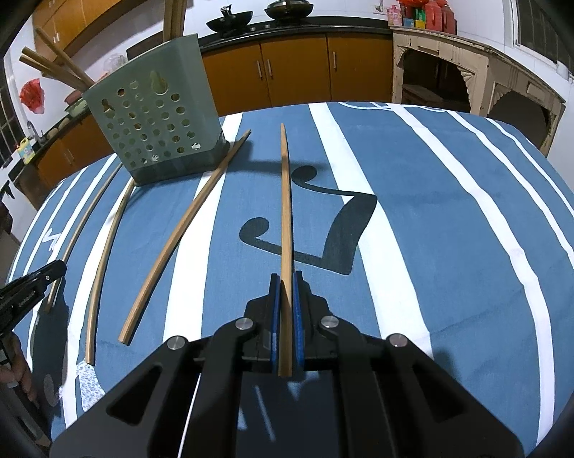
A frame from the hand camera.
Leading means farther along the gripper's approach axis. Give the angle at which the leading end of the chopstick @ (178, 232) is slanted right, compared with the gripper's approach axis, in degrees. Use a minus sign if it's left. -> 18
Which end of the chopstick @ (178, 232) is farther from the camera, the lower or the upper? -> The upper end.
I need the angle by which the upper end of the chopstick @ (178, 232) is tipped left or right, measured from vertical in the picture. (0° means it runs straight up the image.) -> Right by 31 degrees.
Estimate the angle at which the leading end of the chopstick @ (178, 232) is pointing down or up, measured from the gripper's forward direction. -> Up by 37 degrees.
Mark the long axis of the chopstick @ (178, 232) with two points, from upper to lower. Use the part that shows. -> (251, 130) and (123, 343)
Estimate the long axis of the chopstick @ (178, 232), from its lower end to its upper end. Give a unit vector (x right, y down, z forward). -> [0.25, -0.77, 0.59]
